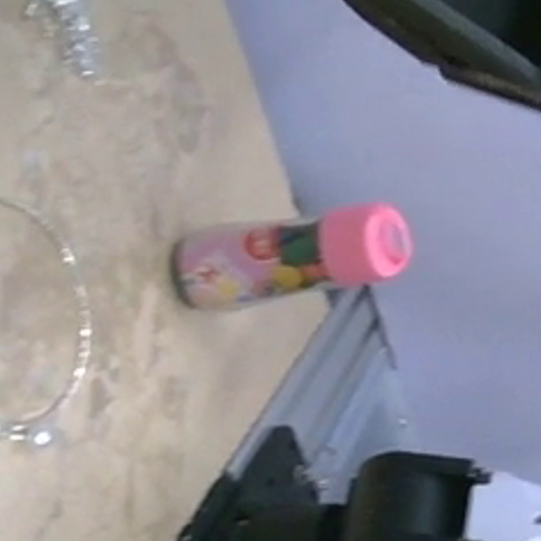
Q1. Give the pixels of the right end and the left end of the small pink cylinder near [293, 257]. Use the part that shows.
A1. [411, 236] and [173, 279]

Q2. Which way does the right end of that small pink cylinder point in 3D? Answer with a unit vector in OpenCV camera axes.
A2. (0.88, -0.16, -0.45)

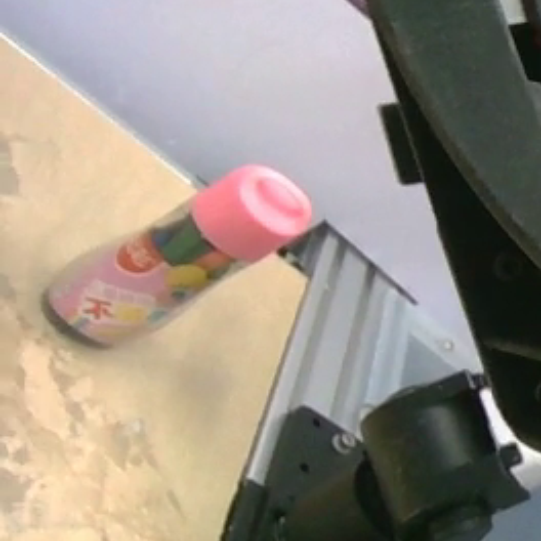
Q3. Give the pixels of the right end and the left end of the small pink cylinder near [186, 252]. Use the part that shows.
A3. [297, 186] and [59, 328]

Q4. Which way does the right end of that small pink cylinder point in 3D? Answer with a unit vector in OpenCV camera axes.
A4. (0.70, -0.51, -0.49)

